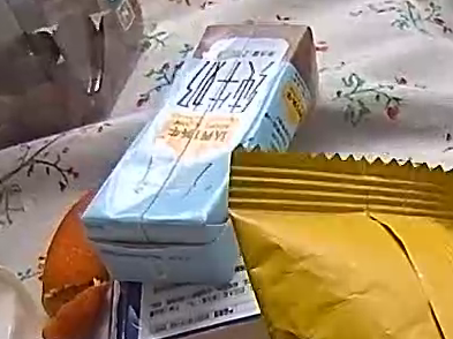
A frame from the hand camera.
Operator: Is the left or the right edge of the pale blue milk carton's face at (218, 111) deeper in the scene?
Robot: the left edge
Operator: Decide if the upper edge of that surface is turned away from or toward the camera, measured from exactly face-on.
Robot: away from the camera
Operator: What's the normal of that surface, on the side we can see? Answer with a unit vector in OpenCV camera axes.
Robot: (-0.18, -0.72, -0.67)
